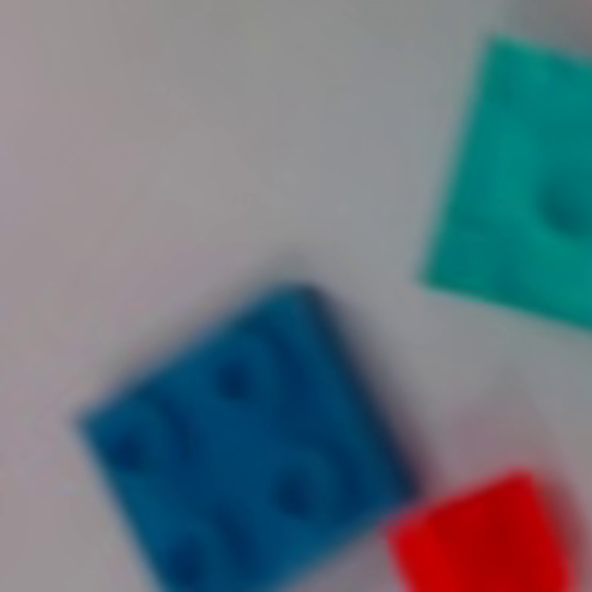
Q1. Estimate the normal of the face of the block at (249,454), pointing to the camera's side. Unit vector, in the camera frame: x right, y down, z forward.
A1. (-0.44, 0.02, -0.90)

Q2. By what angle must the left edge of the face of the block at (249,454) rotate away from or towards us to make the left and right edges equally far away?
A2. turn it towards us by 27°

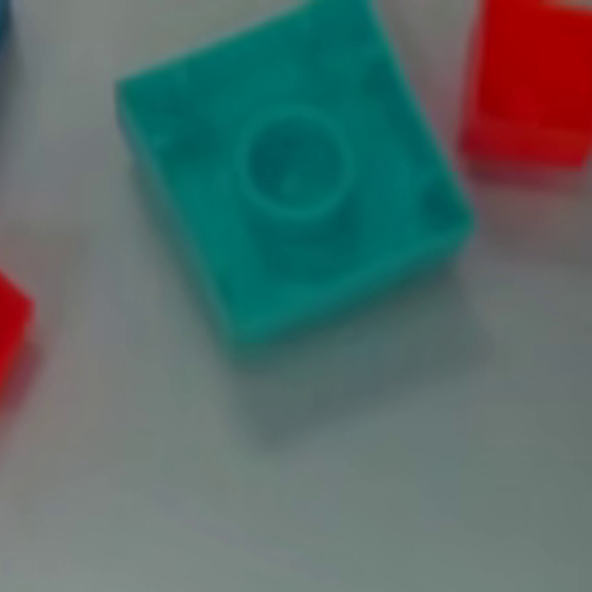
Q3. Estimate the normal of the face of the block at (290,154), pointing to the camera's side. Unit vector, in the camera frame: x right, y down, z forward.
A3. (0.08, -0.31, -0.95)

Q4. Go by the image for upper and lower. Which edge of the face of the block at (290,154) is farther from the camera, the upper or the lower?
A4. the upper edge

